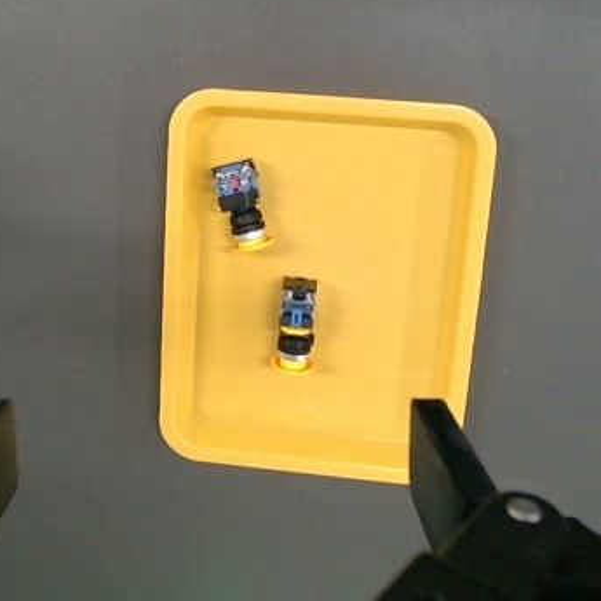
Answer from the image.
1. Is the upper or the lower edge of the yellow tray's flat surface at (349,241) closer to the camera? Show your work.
Normal (right, down, forward): x=-0.03, y=0.33, z=-0.94
Result: The upper edge.
